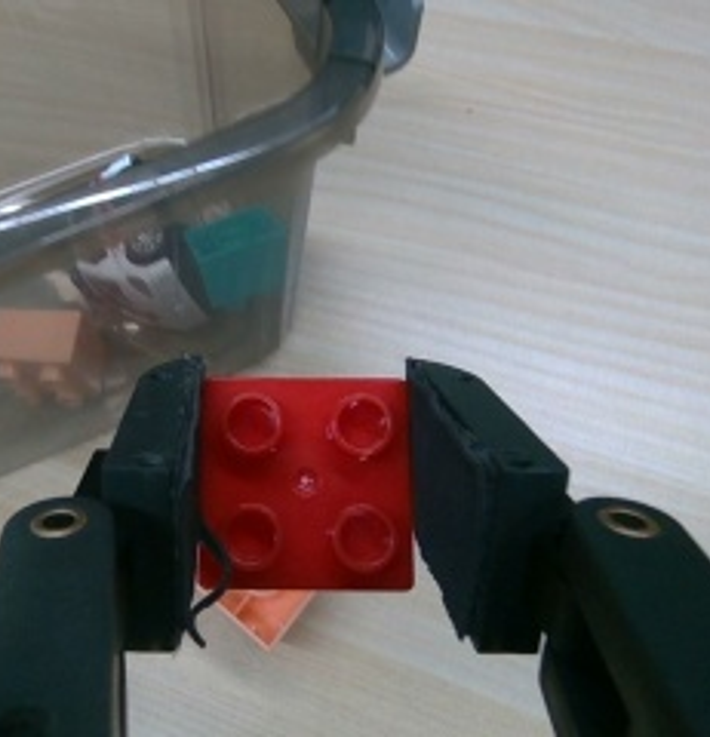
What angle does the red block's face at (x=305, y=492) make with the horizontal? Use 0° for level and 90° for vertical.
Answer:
16 deg
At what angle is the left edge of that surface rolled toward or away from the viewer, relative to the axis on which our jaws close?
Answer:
2 deg away from the viewer
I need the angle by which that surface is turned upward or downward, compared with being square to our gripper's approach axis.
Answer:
27 deg upward
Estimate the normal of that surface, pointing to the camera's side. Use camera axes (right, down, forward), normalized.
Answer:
[0.12, -0.17, -0.98]
